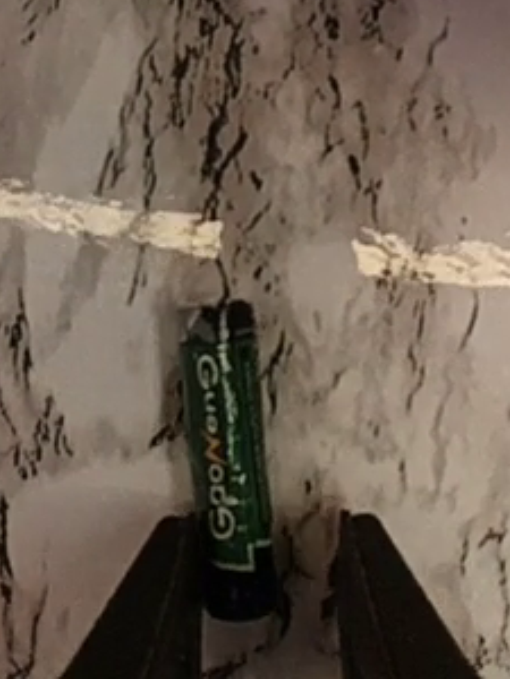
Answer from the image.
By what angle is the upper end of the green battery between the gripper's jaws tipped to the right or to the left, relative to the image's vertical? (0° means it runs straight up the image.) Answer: left by 6 degrees
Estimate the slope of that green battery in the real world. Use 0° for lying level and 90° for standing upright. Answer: 2 degrees
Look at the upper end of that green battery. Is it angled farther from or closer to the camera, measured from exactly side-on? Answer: closer
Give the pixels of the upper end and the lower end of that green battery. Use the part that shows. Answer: (214, 300) and (246, 625)
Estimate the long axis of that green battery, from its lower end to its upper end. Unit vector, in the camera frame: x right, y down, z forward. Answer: x=-0.09, y=-0.99, z=-0.07
